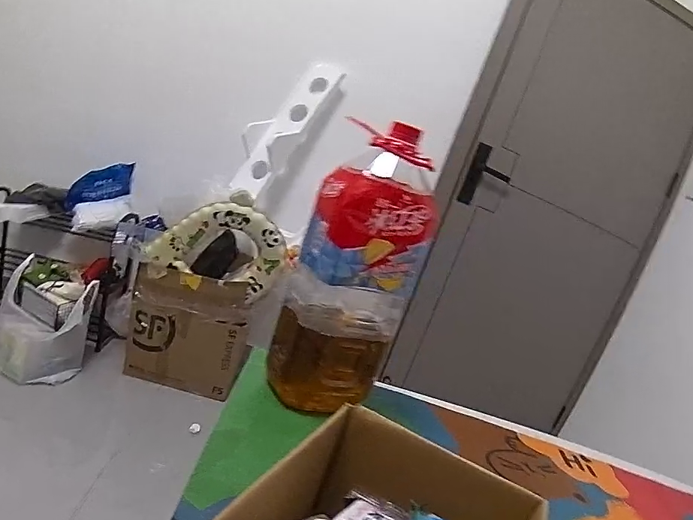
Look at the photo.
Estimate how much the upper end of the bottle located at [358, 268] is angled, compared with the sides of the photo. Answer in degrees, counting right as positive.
20

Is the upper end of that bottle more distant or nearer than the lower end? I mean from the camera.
Nearer.

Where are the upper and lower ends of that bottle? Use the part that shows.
[411, 126] and [307, 413]

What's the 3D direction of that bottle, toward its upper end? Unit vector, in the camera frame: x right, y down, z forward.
(0.32, -0.93, -0.16)

